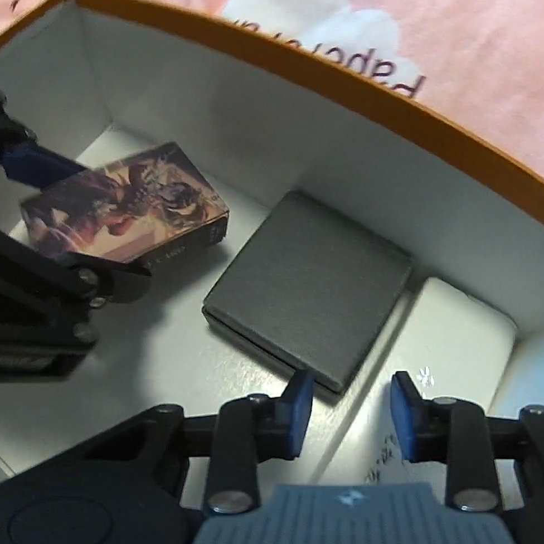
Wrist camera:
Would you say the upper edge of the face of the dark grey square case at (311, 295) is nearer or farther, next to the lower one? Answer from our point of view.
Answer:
Farther
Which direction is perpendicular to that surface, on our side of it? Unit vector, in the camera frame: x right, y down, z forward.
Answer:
x=-0.03, y=-0.40, z=-0.91
